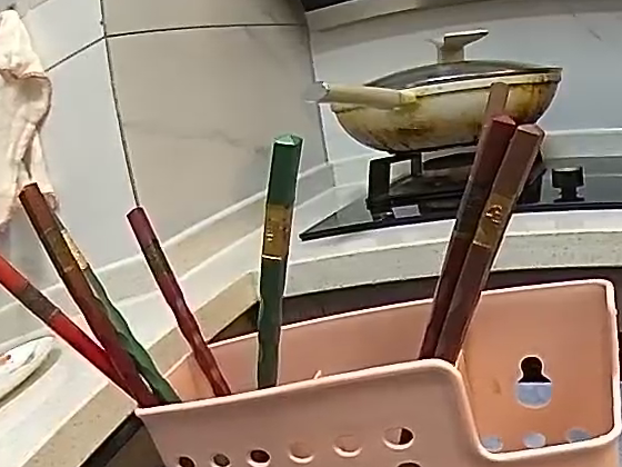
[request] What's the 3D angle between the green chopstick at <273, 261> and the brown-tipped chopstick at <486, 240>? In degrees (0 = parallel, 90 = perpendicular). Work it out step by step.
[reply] Ends: upper <288, 136>; lower <267, 388>
Axis, lower to upper (right, down, forward): (0.07, -0.90, -0.43)
Other ends: upper <534, 124>; lower <443, 360>
Other axis, lower to upper: (0.17, -0.92, -0.35)
Result: 8°.
